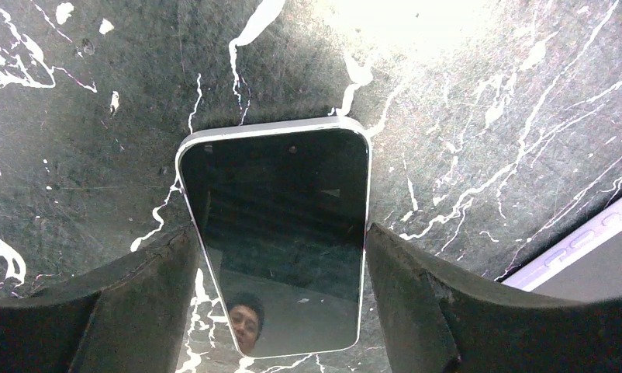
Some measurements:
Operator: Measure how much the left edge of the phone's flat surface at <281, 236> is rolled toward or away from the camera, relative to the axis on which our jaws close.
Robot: 2° toward the camera.
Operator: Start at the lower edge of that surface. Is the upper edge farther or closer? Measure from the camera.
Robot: Closer.
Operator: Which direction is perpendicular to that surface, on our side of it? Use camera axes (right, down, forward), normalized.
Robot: x=0.09, y=0.57, z=-0.82
